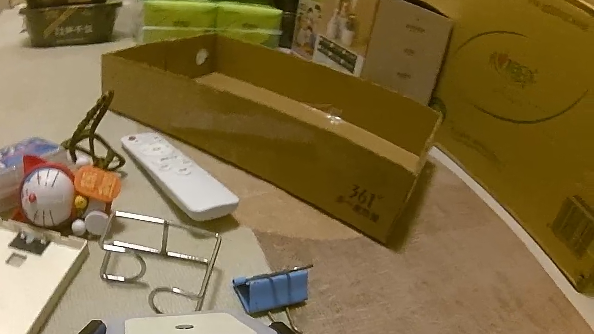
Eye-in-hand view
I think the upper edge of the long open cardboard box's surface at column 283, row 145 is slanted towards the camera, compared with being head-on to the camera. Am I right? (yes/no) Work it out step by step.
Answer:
Normal (right, down, forward): x=-0.44, y=0.36, z=-0.82
Result: yes
